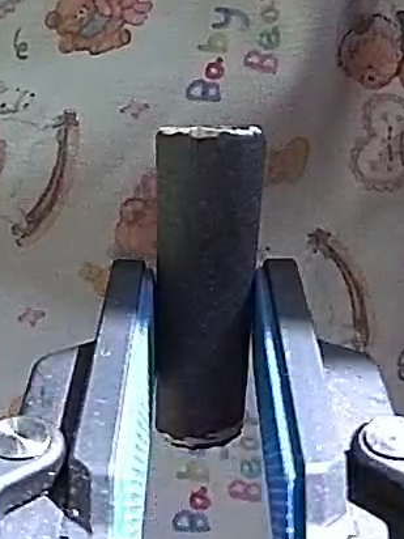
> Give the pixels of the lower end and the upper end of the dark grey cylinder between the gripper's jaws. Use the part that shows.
(198, 447) and (213, 127)
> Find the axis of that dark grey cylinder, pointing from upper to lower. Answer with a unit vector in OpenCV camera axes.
(-0.04, 0.99, 0.16)
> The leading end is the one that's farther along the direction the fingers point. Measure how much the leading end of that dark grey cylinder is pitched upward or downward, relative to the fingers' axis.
70 degrees up
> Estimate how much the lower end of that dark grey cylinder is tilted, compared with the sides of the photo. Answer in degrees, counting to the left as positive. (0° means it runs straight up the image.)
3
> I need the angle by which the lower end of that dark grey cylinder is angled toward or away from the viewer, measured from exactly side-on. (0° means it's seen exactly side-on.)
11 degrees away
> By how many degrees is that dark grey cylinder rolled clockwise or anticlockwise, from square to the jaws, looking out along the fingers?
2 degrees clockwise
